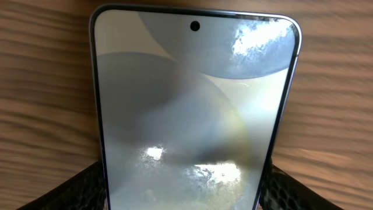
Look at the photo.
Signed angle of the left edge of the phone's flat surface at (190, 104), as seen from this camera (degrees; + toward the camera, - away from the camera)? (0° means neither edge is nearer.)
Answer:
2
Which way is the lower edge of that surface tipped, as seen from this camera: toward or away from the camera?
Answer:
Away from the camera
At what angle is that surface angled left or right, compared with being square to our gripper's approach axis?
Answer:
1 degree right
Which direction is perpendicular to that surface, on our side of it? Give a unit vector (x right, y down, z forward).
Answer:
(0.01, 0.33, -0.94)
